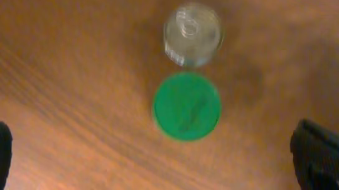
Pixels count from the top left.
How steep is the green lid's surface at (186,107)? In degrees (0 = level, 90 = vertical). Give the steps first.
Normal (right, down, forward): x=0.06, y=0.01, z=-1.00
Up: x=0.07, y=-0.14, z=-0.99
Result: 8°
